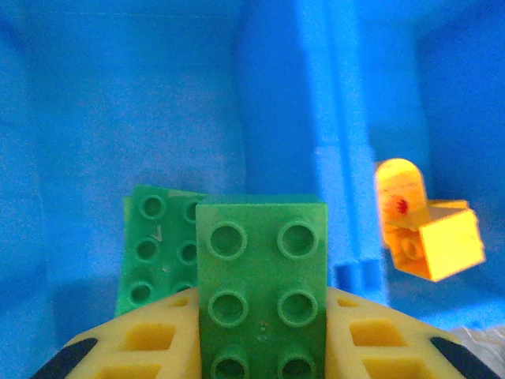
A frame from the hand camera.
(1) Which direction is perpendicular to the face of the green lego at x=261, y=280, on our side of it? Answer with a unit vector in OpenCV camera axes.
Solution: (0.00, 0.05, -1.00)
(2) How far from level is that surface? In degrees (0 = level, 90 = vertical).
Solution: 14 degrees
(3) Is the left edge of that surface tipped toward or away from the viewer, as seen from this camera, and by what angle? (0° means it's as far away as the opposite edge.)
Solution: toward by 1 degree
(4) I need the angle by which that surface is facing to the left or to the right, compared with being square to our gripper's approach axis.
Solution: right by 1 degree
